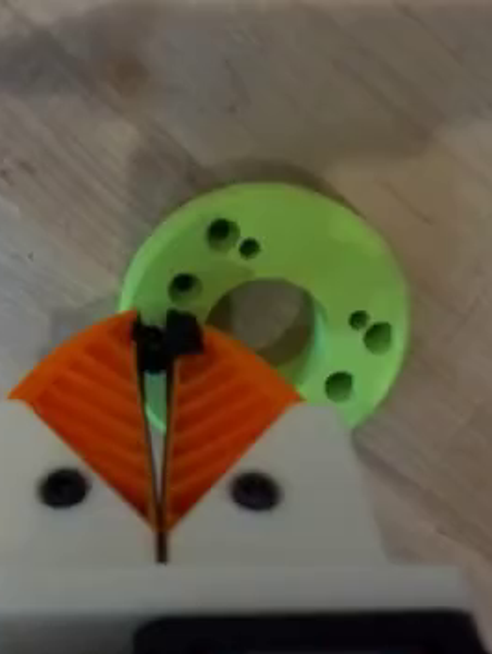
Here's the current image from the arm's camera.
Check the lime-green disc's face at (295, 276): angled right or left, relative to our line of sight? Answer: right
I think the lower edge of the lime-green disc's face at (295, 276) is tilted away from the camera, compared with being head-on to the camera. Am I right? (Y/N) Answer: Y
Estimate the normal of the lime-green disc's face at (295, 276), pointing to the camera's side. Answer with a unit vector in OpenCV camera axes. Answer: [0.21, 0.30, -0.93]
